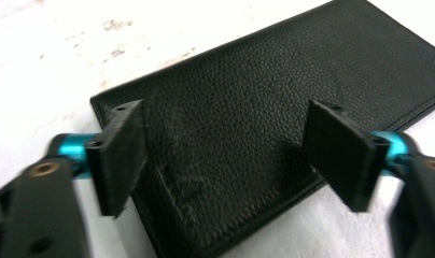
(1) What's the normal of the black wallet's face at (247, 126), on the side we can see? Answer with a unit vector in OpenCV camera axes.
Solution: x=0.05, y=-0.45, z=-0.89
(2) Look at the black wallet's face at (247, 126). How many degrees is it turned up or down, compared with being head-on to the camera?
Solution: 28 deg up
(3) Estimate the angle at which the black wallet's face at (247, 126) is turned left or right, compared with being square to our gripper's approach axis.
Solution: 0 deg
